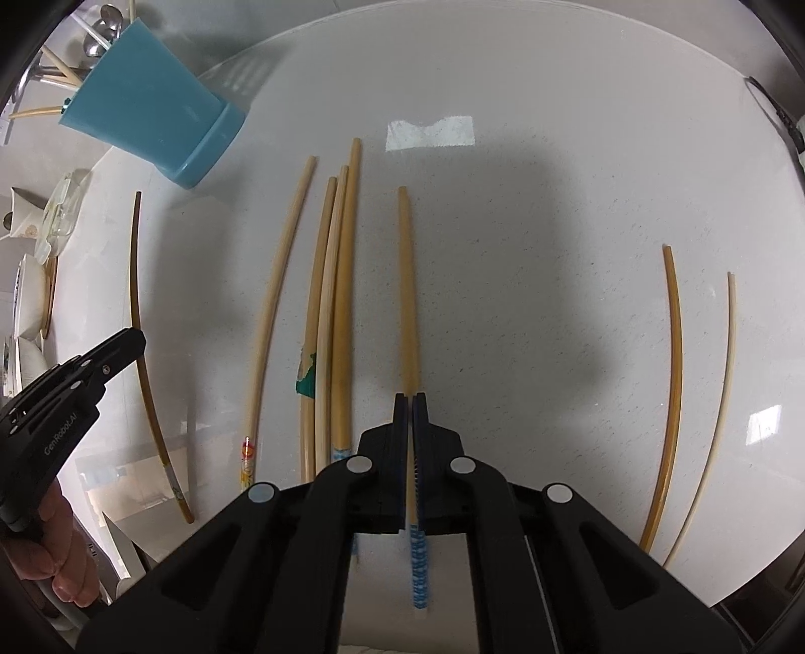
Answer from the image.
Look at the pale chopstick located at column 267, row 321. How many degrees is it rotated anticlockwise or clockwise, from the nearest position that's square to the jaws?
clockwise by 12 degrees
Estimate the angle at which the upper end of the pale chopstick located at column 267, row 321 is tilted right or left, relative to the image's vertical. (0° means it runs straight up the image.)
right by 11 degrees
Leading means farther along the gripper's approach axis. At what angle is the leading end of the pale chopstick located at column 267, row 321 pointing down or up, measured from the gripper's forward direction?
up by 74 degrees
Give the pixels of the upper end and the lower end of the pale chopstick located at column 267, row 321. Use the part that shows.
column 314, row 156 and column 249, row 491
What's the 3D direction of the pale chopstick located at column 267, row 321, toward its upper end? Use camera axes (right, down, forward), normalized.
x=0.21, y=-0.98, z=0.02
